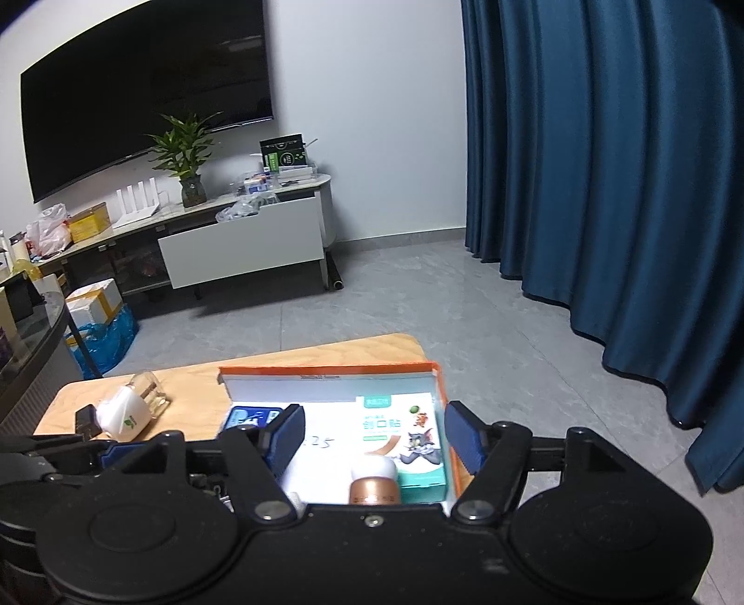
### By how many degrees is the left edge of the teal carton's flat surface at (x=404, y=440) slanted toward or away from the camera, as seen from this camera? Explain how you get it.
Normal (right, down, forward): [-0.06, -0.86, -0.50]
Result: 0°

